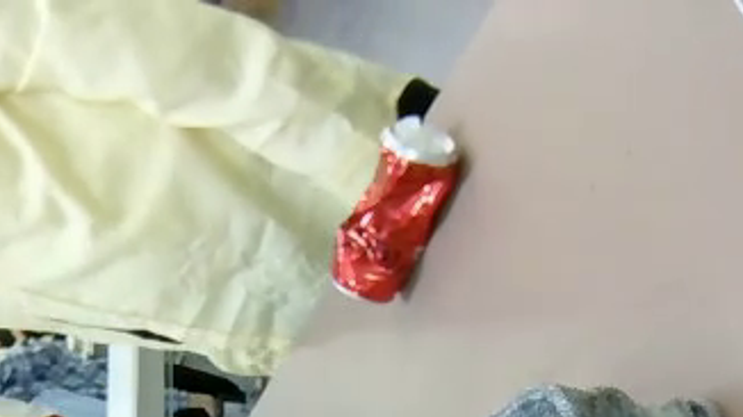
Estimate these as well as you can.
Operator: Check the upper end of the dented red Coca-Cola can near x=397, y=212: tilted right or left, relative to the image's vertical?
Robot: right
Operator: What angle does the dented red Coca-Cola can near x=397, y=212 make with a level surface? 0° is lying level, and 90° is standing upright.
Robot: 0 degrees
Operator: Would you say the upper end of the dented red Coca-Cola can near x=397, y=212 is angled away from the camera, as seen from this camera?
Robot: no
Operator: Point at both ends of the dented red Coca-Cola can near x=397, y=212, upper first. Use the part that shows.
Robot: x=436, y=127 and x=358, y=297
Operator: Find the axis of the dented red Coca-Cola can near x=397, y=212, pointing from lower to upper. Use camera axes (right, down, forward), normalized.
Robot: x=0.35, y=-0.81, z=-0.47
